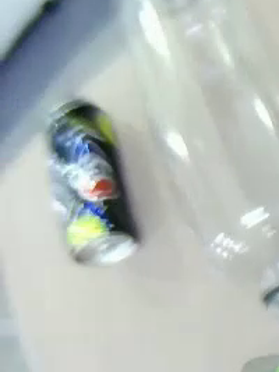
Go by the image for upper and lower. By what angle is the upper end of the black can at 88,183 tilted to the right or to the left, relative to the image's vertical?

12° left

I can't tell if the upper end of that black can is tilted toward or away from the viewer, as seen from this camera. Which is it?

away

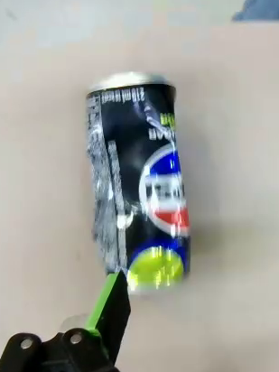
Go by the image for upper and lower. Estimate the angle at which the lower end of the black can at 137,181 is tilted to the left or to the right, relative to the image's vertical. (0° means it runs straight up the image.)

6° right

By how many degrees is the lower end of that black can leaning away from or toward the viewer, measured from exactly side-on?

6° away

